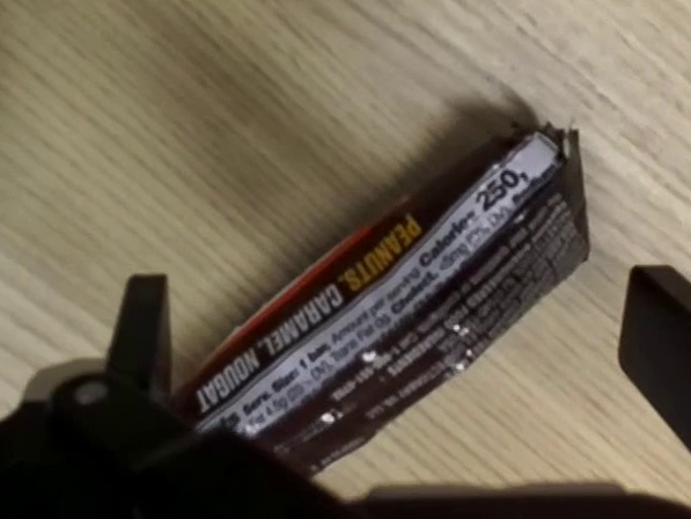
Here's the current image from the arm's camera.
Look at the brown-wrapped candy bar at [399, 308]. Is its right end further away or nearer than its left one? Nearer
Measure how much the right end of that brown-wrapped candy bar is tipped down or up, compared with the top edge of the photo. Up by 39°
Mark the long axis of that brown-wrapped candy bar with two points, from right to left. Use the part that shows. [593, 152] and [212, 458]
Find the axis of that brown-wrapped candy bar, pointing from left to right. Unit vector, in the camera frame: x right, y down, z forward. x=0.76, y=-0.63, z=-0.15
